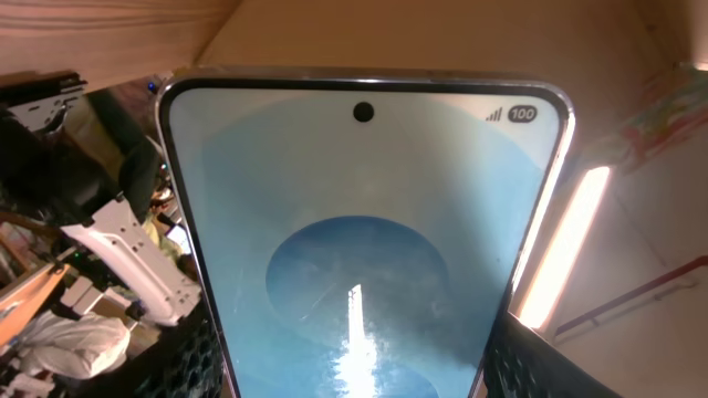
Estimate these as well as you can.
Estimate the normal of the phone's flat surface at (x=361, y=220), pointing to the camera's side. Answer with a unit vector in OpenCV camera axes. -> [-0.02, 0.47, -0.88]
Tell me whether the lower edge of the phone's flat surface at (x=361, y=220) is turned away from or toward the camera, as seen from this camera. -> Away.
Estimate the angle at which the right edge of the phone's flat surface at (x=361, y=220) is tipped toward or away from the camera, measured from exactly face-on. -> 0 deg.
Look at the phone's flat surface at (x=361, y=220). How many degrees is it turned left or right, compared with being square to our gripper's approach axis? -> Left by 1 deg.
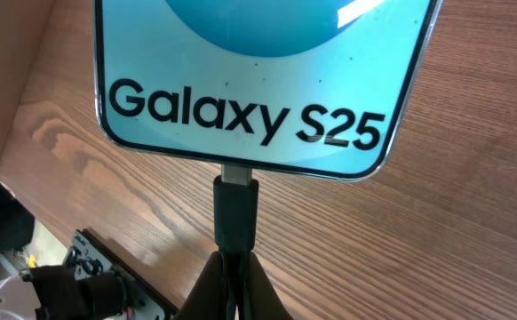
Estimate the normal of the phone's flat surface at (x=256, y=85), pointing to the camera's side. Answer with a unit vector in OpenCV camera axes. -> [0.00, 0.31, -0.95]
